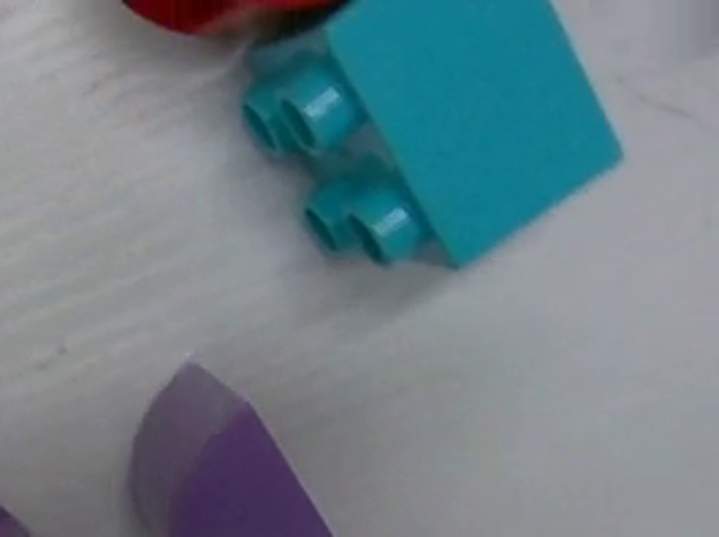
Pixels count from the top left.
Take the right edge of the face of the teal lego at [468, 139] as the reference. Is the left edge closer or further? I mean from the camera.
Closer
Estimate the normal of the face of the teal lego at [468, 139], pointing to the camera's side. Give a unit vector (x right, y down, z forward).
[0.33, 0.12, -0.94]
